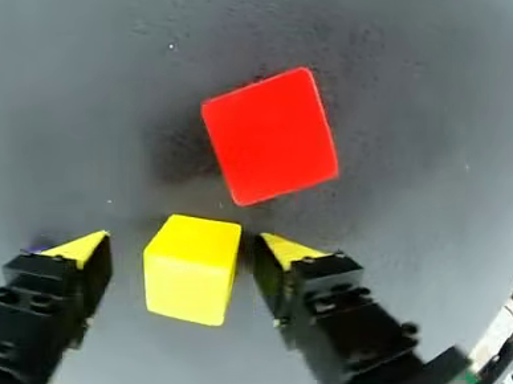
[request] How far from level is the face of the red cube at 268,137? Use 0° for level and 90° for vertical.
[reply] 1 deg
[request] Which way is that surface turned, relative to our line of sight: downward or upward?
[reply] down
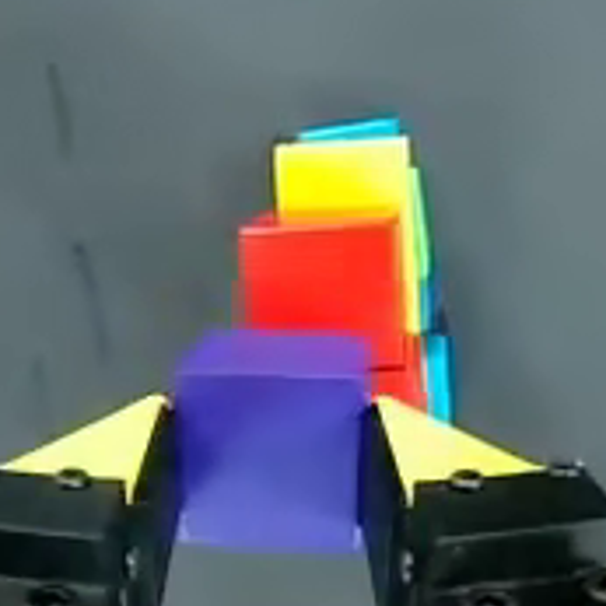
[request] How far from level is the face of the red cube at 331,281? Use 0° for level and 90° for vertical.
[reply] 3 deg
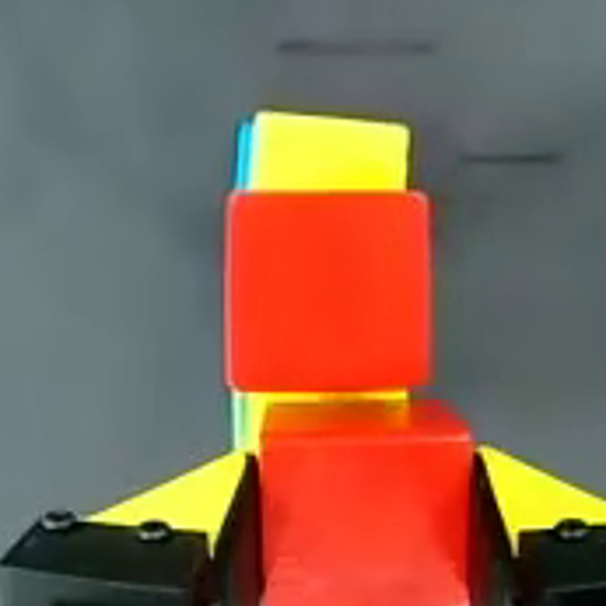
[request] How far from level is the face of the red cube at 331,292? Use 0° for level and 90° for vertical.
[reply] 1 deg
